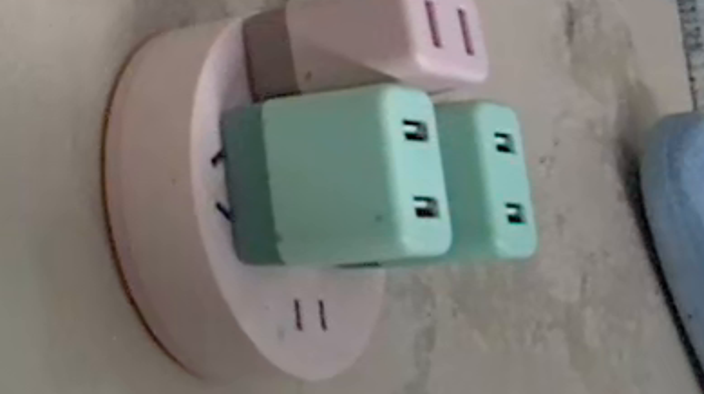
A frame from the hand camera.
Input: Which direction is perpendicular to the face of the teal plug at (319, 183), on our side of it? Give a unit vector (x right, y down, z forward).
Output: [-0.44, -0.01, -0.90]
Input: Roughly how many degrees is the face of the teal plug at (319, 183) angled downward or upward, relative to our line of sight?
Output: upward by 1°
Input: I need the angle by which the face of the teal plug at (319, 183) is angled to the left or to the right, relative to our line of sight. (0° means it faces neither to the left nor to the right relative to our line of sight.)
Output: to the left by 27°
